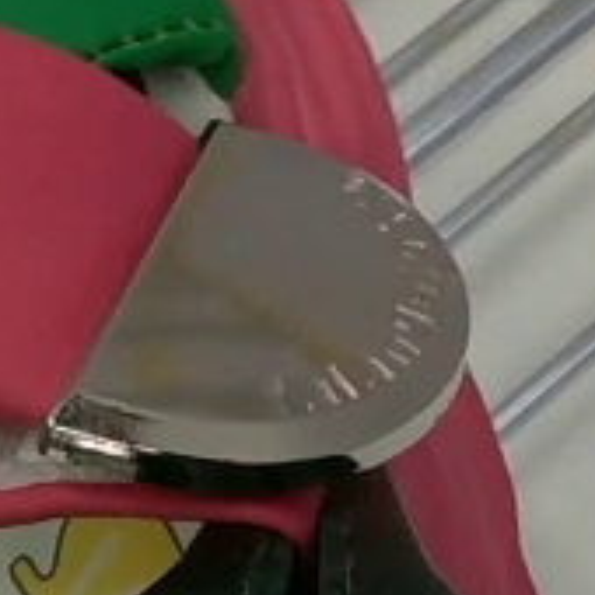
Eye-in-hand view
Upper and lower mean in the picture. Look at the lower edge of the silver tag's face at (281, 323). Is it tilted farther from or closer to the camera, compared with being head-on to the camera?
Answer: Closer
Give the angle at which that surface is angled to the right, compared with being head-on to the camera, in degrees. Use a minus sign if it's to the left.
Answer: 6
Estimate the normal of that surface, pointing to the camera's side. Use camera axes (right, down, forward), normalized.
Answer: (0.09, -0.67, -0.73)
